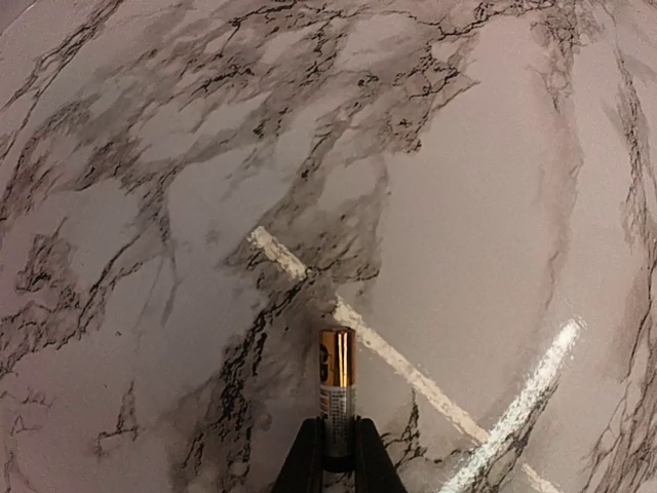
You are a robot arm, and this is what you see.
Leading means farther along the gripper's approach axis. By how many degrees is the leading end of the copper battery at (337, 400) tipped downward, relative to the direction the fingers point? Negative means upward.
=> -58
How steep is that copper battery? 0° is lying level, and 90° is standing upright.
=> 0 deg.
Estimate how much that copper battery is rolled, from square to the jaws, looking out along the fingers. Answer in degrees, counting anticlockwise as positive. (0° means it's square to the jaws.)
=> 1
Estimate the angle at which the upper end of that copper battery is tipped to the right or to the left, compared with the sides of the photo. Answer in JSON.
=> {"direction": "left", "degrees": 2}
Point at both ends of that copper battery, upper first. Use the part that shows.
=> (335, 328) and (339, 471)
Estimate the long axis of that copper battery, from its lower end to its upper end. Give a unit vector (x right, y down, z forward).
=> x=-0.03, y=-0.99, z=0.16
